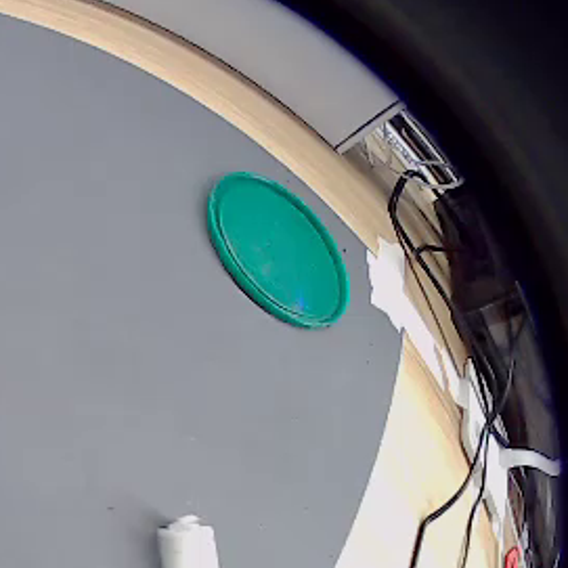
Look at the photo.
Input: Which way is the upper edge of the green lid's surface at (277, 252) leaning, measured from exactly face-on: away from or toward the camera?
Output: away
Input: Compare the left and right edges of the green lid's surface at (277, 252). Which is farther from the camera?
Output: right
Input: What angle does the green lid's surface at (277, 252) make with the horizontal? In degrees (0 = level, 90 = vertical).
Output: 1 degree
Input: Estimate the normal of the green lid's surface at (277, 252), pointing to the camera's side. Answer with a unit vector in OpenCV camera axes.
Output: x=0.58, y=-0.38, z=-0.72
